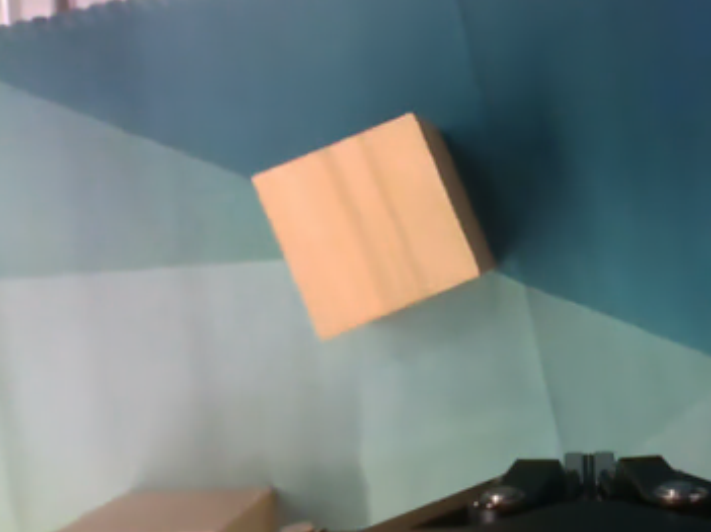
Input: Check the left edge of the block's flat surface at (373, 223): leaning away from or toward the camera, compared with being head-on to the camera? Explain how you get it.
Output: Normal (right, down, forward): x=-0.23, y=0.04, z=-0.97
Result: away
